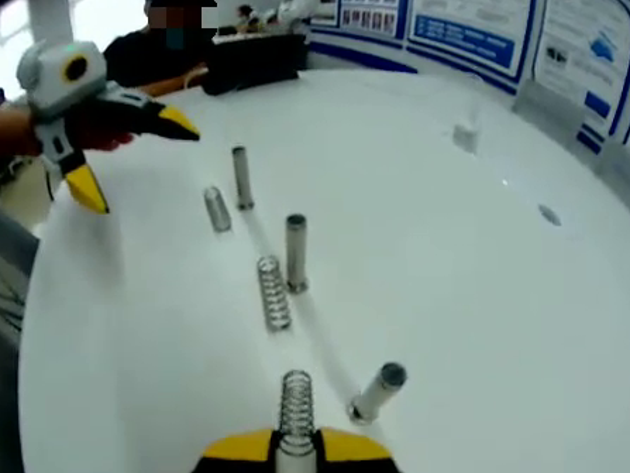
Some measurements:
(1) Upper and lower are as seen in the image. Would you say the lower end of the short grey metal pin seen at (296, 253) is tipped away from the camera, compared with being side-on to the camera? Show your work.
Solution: Ends: lower (296, 292); upper (296, 213)
Axis, upper to lower (right, down, forward): (-0.05, 0.73, 0.68)
Result: Yes
